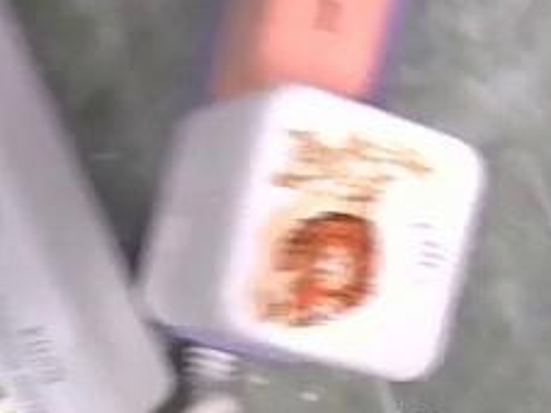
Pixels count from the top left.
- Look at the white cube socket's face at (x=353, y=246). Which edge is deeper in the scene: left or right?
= the right edge
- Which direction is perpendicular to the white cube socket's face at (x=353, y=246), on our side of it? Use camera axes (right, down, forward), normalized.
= x=0.42, y=-0.03, z=-0.91
